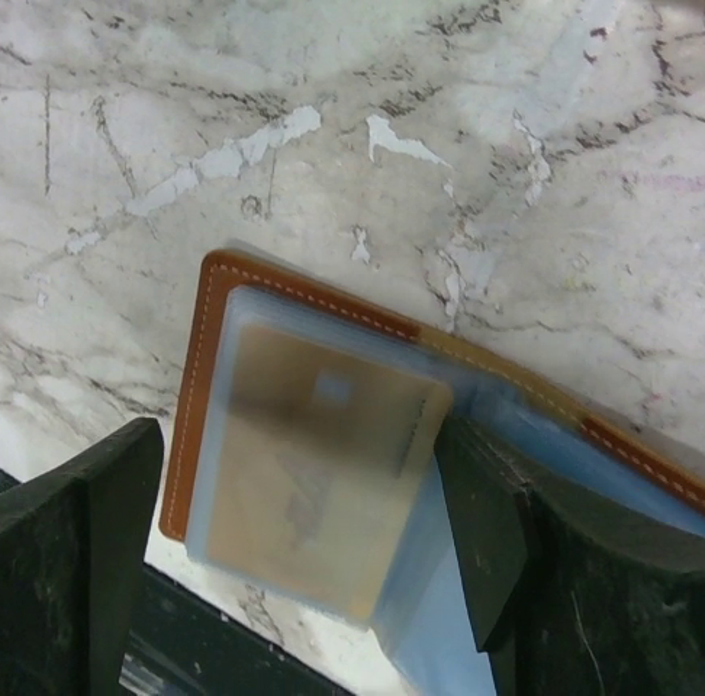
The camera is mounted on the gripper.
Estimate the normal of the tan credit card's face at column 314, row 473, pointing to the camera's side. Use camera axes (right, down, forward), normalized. x=-0.26, y=0.37, z=-0.89
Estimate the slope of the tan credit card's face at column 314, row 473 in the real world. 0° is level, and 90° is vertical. 5°
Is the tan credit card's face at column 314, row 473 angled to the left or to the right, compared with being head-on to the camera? to the left
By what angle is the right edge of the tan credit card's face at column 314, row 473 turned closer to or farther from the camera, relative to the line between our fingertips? closer to the camera by 18°
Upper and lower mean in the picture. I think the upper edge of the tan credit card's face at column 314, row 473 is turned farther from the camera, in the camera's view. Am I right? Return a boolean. false
